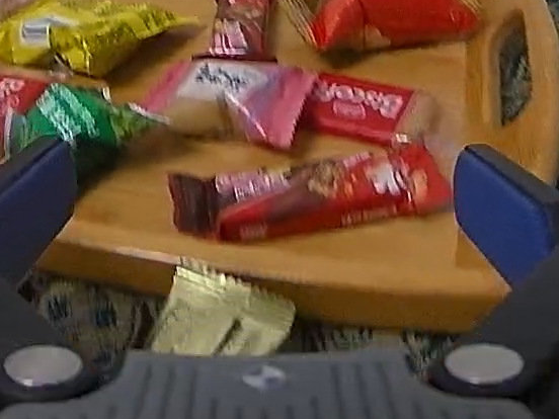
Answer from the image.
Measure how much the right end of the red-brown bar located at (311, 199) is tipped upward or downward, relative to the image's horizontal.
Up by 10°.
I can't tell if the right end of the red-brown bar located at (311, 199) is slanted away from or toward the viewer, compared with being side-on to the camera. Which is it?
Away.
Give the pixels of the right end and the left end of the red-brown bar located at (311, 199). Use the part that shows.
(448, 172) and (172, 220)
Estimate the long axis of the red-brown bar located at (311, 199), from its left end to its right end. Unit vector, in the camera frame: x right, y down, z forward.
[0.98, -0.16, 0.11]
